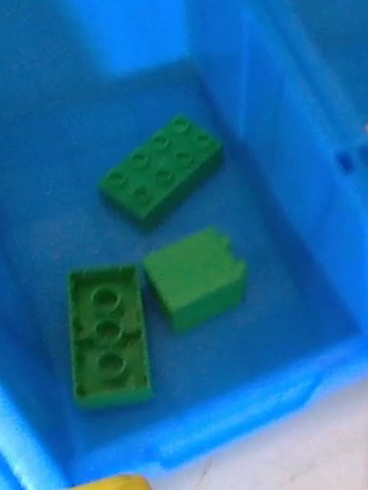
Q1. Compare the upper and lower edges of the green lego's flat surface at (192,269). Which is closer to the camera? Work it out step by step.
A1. Normal (right, down, forward): (-0.05, -0.46, -0.89)
Result: The lower edge.

